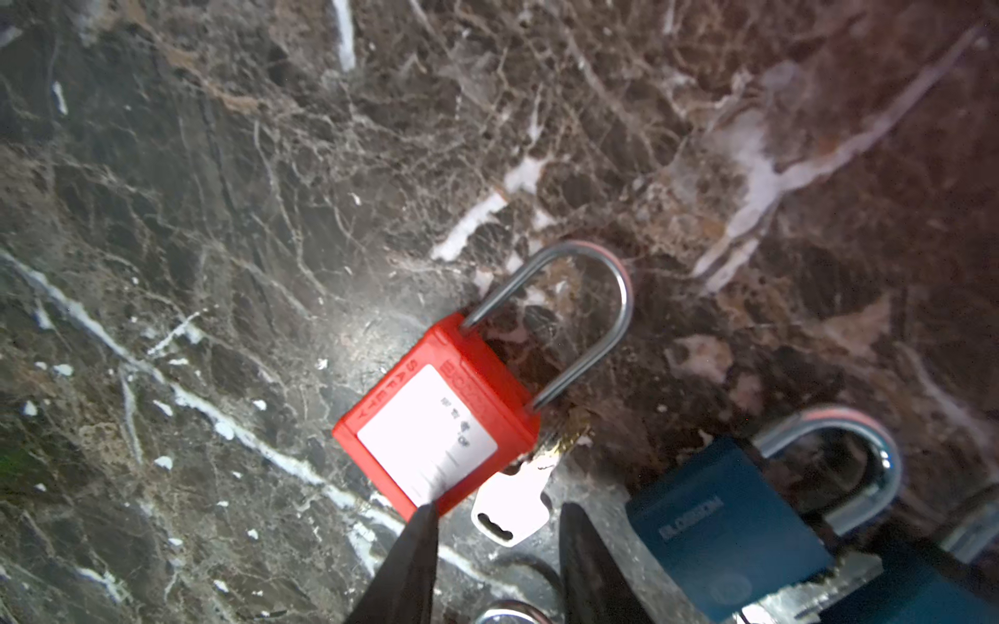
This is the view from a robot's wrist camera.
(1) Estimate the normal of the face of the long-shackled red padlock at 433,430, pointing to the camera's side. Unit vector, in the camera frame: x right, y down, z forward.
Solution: [-0.18, 0.16, -0.97]
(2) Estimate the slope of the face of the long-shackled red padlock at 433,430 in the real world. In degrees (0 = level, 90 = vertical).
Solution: 1 degree
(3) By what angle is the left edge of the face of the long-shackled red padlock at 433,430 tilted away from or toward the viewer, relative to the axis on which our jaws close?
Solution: 11 degrees away
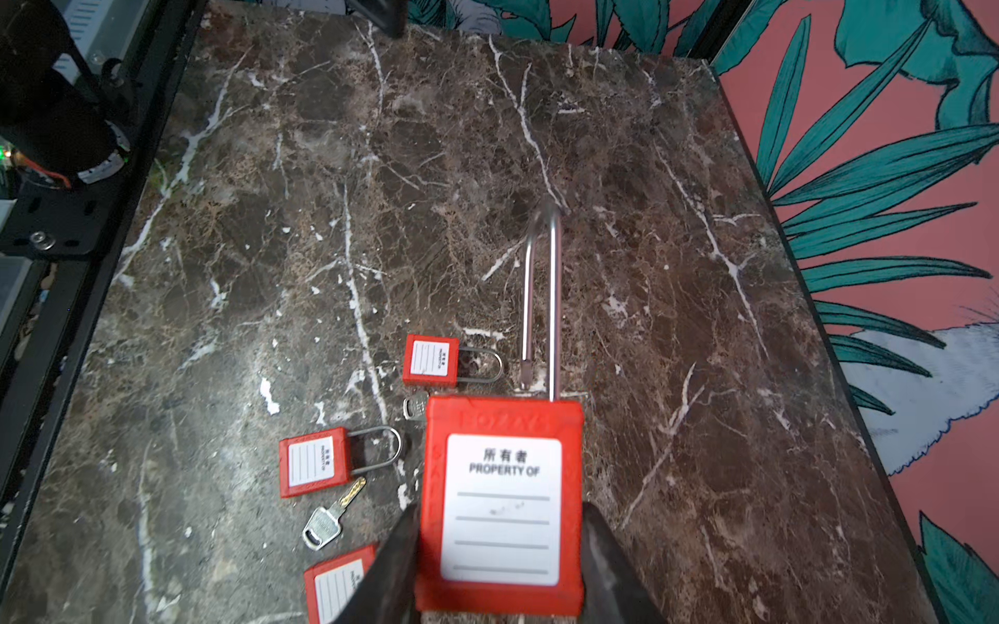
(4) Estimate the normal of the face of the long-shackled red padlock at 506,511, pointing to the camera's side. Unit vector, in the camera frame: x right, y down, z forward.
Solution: [0.02, -0.15, -0.99]
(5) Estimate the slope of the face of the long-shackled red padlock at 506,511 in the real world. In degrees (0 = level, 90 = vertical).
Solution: 17 degrees
